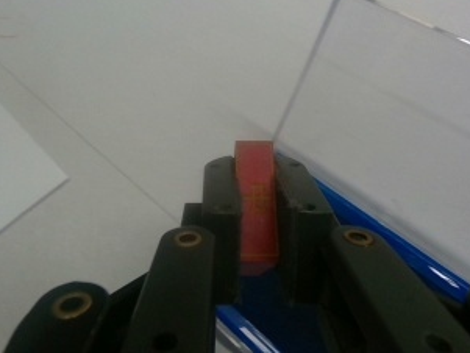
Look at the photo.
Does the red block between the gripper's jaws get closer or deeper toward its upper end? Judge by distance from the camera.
deeper
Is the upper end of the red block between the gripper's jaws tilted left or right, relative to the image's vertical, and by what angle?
3 degrees left
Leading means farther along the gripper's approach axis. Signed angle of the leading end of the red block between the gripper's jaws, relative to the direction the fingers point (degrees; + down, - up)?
-47
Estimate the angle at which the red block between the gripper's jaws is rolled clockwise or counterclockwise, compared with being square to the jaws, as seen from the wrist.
1 degree counterclockwise
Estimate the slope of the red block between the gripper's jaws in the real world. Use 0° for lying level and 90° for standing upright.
6 degrees
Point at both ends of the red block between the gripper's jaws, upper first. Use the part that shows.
254,140 and 261,274
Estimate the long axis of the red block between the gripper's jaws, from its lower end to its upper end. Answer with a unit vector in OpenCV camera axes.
(-0.03, -0.92, 0.39)
